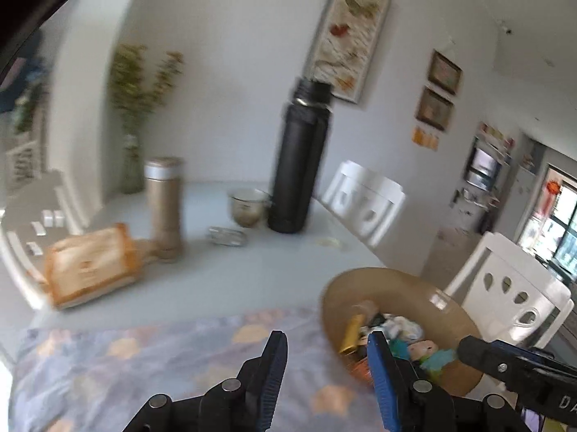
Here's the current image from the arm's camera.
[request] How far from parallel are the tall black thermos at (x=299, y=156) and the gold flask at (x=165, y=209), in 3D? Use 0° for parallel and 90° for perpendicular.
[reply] 2°
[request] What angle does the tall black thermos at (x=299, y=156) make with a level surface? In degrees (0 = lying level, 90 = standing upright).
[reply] 89°
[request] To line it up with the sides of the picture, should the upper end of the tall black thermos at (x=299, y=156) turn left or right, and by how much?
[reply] turn it 13° left
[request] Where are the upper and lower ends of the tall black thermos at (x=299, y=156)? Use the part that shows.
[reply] (x=317, y=80) and (x=283, y=233)
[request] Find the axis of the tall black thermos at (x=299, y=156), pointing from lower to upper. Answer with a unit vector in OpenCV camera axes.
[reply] x=0.17, y=-0.92, z=-0.36
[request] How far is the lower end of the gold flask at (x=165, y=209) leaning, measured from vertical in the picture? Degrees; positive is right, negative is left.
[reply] 2
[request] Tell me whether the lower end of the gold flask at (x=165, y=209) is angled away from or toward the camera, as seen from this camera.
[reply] away
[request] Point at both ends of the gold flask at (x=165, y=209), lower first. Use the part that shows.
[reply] (x=169, y=260) and (x=165, y=157)
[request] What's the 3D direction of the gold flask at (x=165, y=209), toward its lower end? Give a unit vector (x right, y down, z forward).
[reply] x=-0.14, y=0.93, z=0.35
